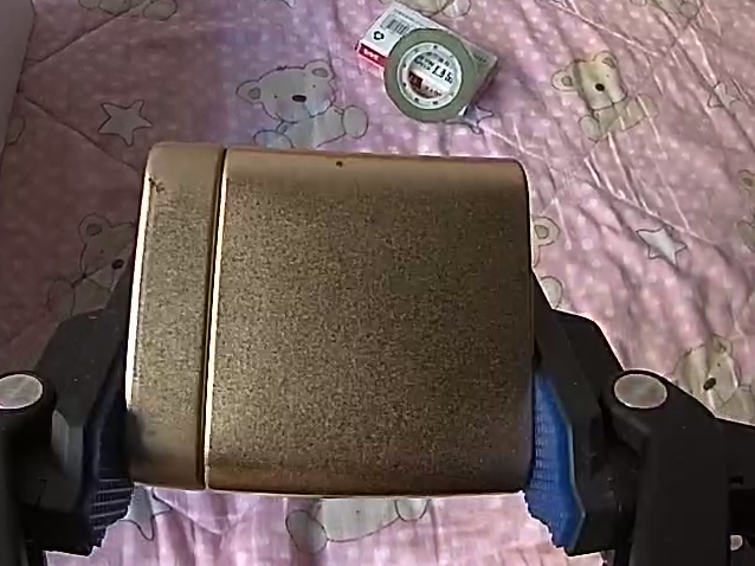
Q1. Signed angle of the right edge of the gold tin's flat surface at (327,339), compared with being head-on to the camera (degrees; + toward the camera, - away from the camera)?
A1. -3

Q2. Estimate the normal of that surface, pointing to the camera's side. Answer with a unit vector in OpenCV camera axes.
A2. x=0.12, y=-0.12, z=-0.98

